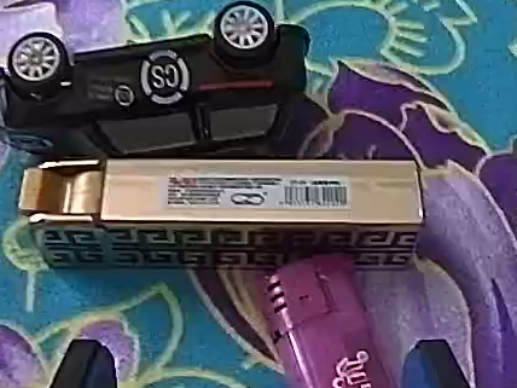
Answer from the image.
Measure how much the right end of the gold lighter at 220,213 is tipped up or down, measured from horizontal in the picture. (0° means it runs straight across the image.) 0°
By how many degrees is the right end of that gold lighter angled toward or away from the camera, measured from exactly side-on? 4° toward
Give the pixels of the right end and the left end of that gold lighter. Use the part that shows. 422,211 and 19,213
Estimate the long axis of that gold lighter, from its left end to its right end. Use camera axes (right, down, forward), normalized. (1.00, -0.01, -0.01)
